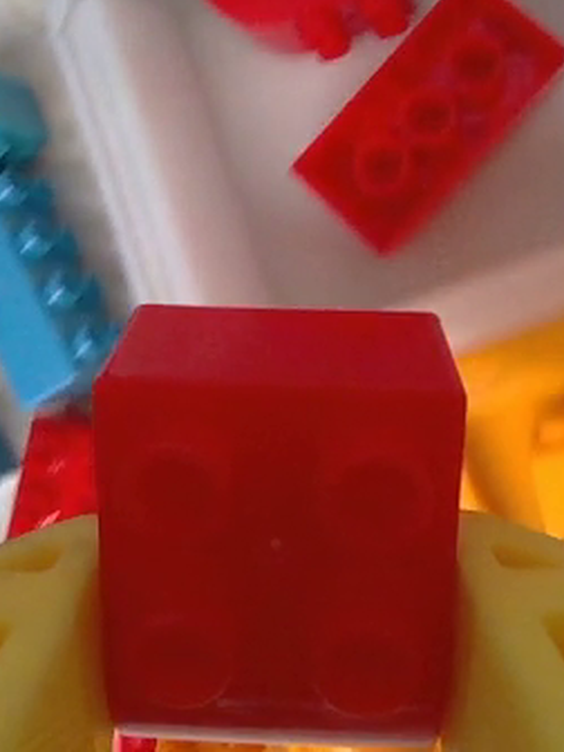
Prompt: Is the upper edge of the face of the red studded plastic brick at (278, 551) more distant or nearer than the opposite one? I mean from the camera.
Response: Nearer

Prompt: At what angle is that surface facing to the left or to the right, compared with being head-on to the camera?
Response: 4° to the left

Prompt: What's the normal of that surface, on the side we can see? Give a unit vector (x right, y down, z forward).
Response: (-0.06, 0.34, -0.94)

